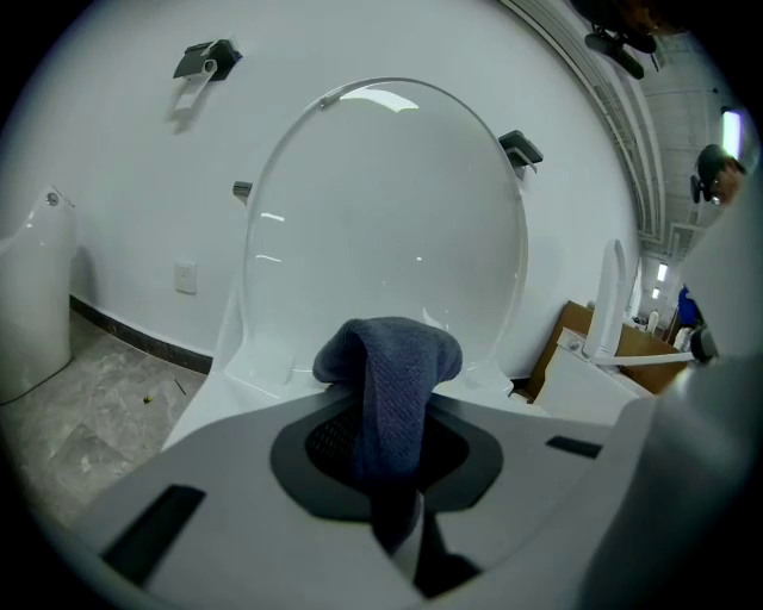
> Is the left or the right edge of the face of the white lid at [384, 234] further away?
Right
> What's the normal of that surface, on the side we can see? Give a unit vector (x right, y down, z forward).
[0.27, 0.13, -0.95]
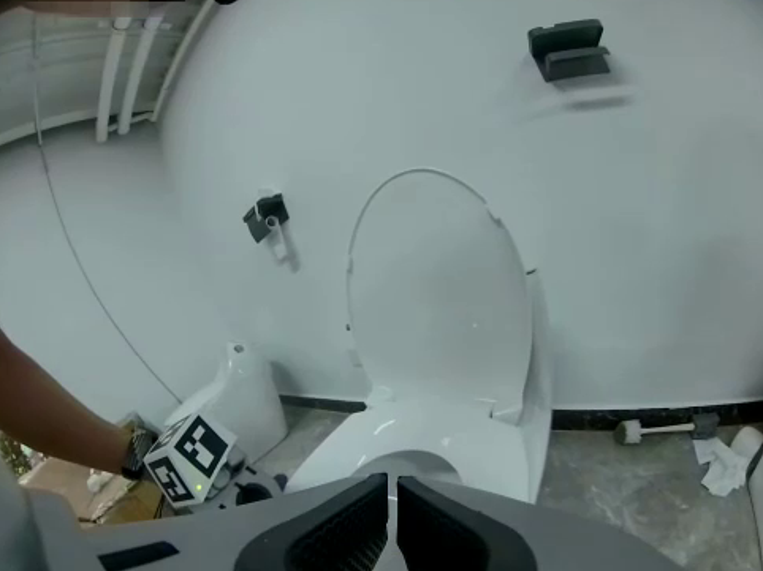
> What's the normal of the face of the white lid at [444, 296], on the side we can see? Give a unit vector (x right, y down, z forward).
[-0.59, 0.05, -0.80]
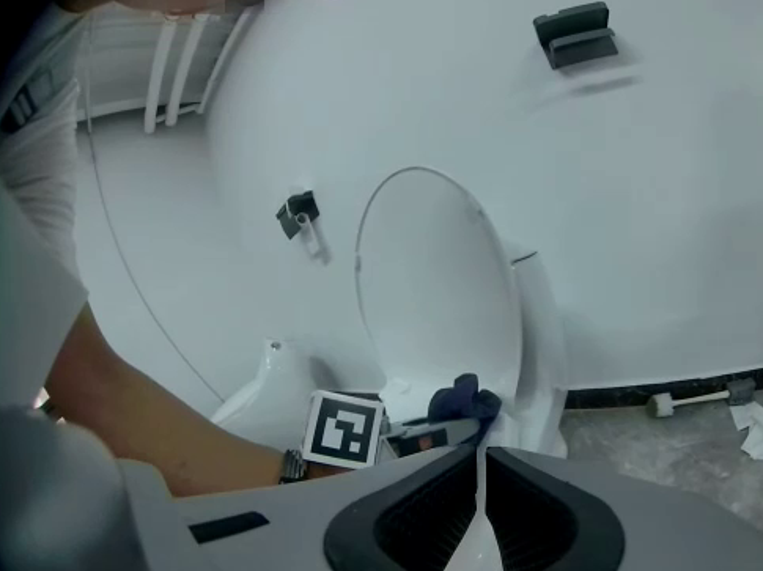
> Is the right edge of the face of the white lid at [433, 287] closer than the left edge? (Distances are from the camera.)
Yep
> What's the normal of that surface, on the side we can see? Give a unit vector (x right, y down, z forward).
[-0.74, 0.13, -0.66]
